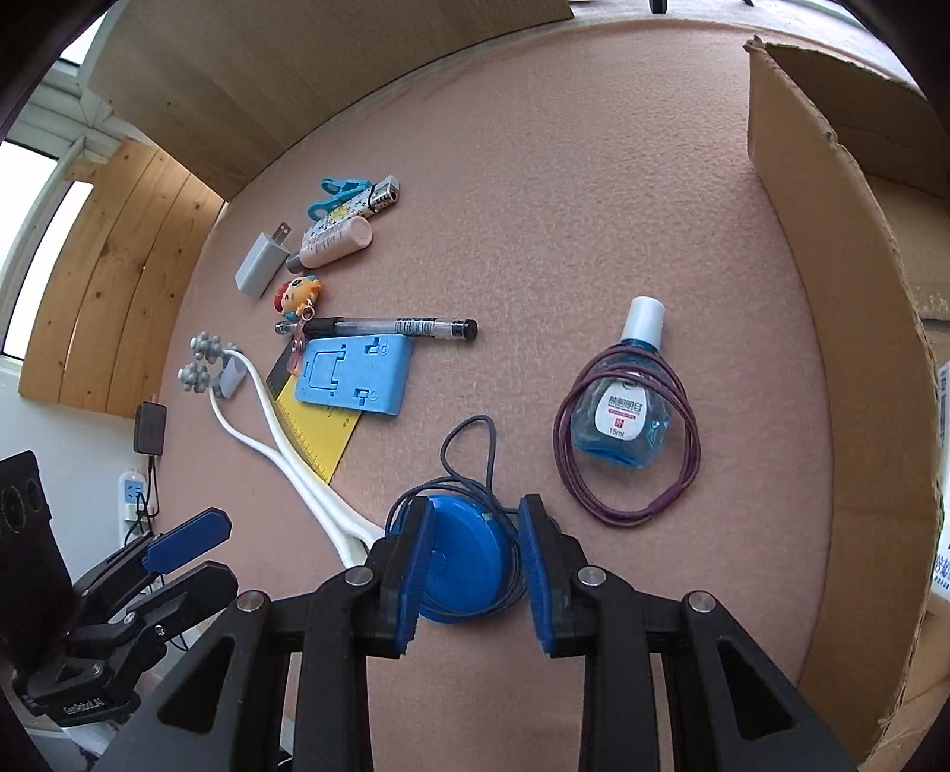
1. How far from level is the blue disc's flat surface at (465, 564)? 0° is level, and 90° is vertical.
3 deg
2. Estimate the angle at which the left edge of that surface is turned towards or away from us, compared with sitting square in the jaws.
Away from us by 26 deg
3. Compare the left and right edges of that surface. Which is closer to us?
The right edge
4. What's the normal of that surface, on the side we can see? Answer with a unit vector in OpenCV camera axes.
(-0.44, -0.19, -0.88)
